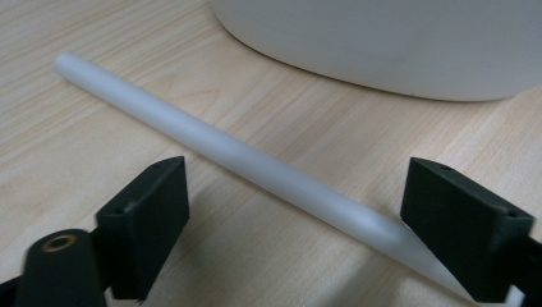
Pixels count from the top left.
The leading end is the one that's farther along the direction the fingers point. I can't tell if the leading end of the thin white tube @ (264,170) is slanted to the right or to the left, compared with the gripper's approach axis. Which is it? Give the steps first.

Ends: left (56,58); right (476,284)
Axis, right to left (right, down, forward): [-0.87, -0.45, 0.20]
Fingers: [0.00, -0.30, 0.95]
Result: to the left

